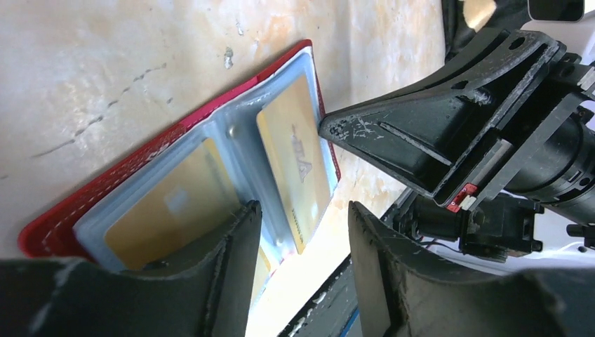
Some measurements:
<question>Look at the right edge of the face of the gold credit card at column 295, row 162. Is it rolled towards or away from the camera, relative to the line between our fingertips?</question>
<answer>away from the camera</answer>
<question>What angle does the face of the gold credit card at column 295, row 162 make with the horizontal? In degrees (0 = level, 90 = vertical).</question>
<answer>3°</answer>
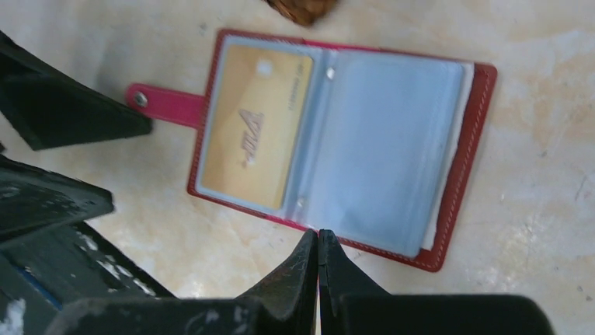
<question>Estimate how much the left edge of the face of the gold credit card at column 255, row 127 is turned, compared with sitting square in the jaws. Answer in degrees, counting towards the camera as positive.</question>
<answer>-18</answer>
